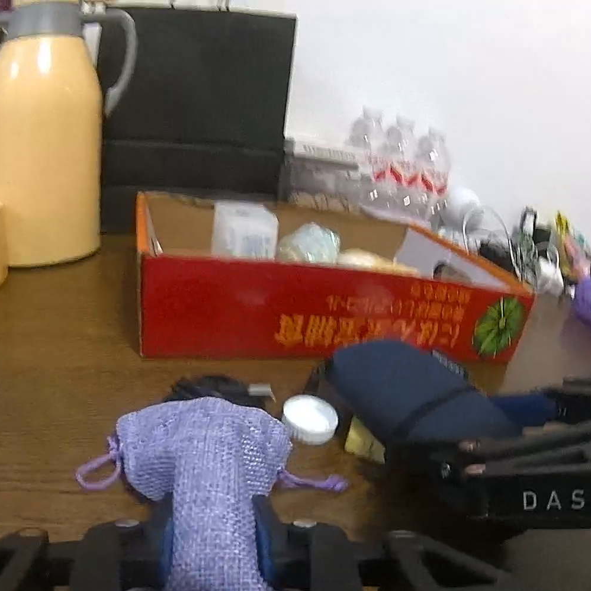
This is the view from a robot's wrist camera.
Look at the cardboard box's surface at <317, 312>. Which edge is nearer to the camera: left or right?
The left edge
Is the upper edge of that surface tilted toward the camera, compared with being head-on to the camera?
Yes
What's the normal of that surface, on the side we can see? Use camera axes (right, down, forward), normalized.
(0.31, 0.42, -0.85)
